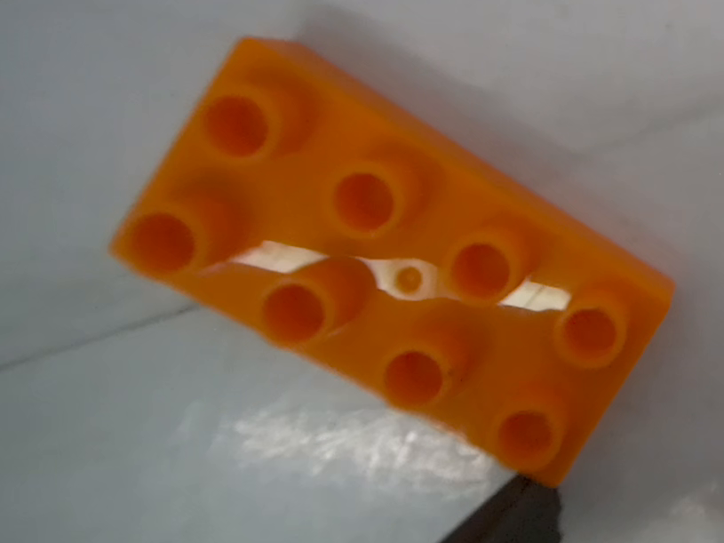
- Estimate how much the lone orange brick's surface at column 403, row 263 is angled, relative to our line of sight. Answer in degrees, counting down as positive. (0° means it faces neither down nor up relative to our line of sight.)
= 12
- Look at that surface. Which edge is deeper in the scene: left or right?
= Left
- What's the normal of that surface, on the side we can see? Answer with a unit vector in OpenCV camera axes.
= [-0.46, 0.20, -0.87]
